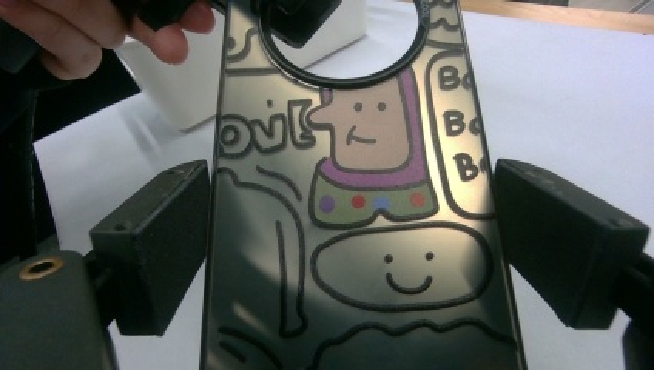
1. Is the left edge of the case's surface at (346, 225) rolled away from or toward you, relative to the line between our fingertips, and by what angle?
Away from me by 3 deg
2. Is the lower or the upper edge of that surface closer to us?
The lower edge
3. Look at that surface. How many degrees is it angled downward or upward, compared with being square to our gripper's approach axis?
Upward by 39 deg
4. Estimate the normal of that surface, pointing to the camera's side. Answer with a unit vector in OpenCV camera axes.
x=-0.04, y=-0.36, z=-0.93
